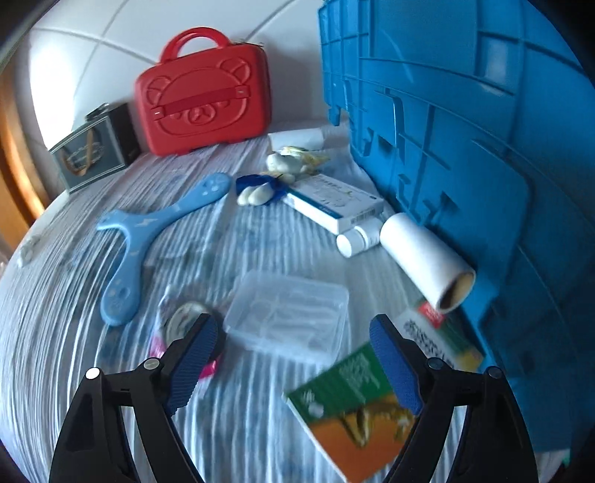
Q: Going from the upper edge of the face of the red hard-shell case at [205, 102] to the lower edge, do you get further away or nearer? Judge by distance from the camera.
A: Further away
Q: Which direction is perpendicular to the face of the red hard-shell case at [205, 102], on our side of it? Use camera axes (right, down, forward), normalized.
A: x=0.18, y=0.68, z=-0.71
